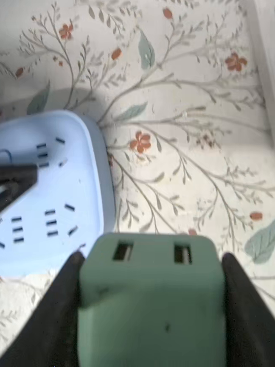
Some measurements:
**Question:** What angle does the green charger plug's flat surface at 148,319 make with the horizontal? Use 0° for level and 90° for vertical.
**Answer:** 9°

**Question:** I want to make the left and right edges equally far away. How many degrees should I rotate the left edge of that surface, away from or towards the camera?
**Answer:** Turn it 2° towards the camera

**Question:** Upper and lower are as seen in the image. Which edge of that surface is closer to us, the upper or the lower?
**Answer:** The upper edge

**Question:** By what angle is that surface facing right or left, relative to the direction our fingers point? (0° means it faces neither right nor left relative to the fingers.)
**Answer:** 2° left

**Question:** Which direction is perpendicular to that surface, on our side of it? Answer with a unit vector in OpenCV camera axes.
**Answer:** [-0.07, 0.17, -0.98]

